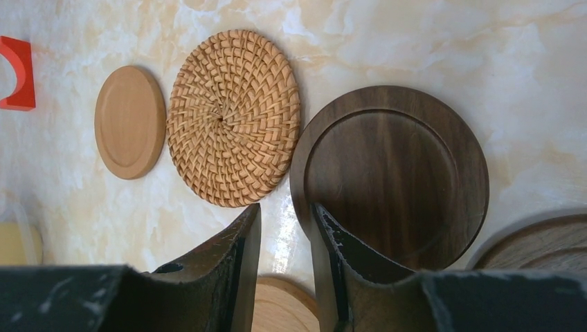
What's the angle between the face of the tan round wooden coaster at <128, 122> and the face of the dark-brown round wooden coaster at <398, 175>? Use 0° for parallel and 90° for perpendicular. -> 1 degree.
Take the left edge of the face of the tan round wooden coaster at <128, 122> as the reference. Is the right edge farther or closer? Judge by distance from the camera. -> Closer.
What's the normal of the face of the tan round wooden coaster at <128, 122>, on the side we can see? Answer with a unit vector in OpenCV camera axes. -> x=-0.52, y=0.05, z=-0.85
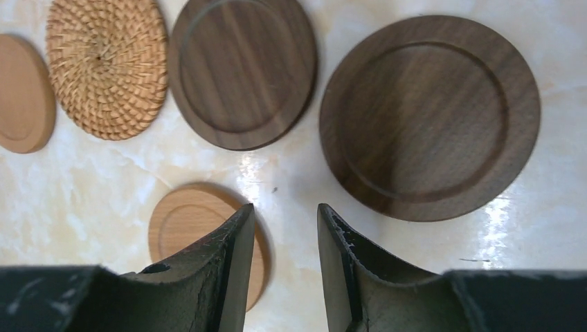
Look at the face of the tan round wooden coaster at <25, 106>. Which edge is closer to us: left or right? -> Right.
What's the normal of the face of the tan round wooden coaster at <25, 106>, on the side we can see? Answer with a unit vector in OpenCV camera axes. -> x=-0.36, y=0.17, z=-0.92
